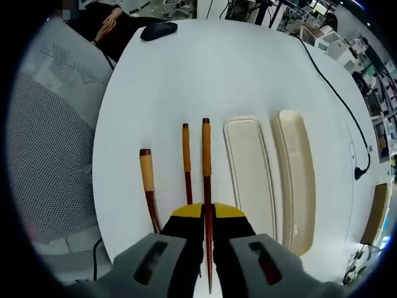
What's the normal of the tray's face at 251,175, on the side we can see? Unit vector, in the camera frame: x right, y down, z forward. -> x=-0.02, y=-0.22, z=-0.98
